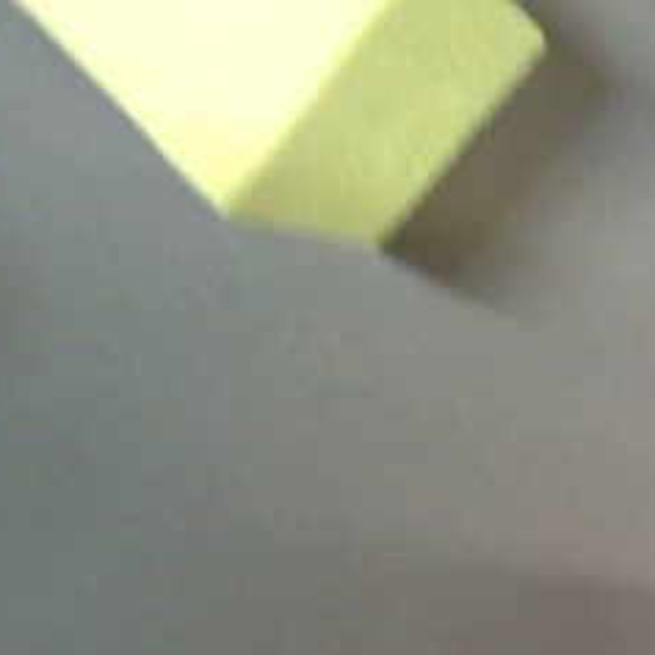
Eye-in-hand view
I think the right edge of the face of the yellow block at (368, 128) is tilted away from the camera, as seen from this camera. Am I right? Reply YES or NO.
YES
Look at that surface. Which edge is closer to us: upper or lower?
upper
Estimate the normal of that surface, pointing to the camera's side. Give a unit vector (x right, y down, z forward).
[0.64, 0.68, -0.35]
